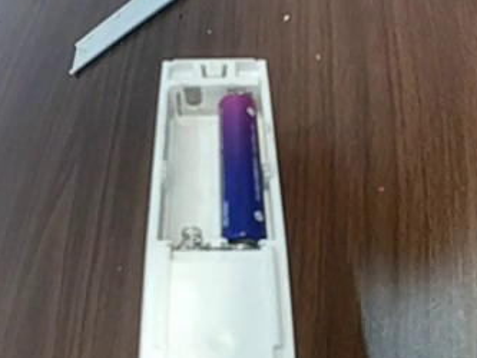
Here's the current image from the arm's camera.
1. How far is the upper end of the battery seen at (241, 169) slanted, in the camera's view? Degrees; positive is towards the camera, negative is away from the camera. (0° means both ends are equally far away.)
-38
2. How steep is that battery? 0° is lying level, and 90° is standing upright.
3 degrees
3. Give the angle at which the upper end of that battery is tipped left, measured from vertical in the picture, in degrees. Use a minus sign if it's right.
1
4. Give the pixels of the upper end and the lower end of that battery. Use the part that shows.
(239, 93) and (242, 244)
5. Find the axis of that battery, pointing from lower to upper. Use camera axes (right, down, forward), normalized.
x=-0.01, y=-0.82, z=0.58
